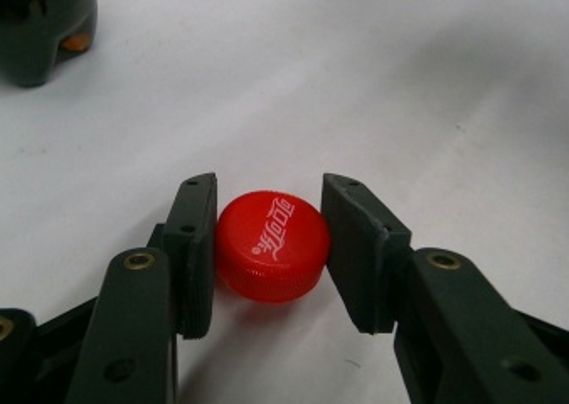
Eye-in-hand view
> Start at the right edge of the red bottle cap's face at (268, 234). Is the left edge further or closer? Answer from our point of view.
closer
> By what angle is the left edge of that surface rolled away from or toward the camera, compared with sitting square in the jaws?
toward by 6°
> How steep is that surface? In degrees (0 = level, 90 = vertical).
13°
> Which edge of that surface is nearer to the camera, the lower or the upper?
lower
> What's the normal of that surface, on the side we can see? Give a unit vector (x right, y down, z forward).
[0.18, -0.67, -0.72]
